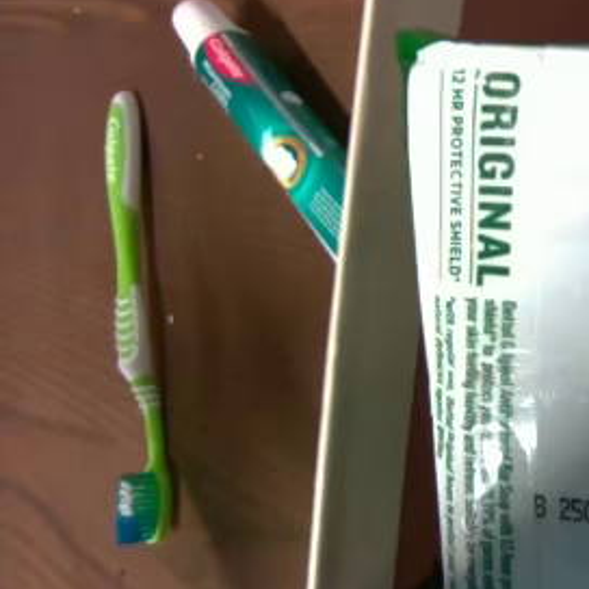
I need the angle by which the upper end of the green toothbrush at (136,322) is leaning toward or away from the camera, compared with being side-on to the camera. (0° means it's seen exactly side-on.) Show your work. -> Ends: upper (112,89); lower (159,540)
Axis, lower to upper (right, down, forward): (-0.06, -0.99, 0.09)
Result: 4 deg away
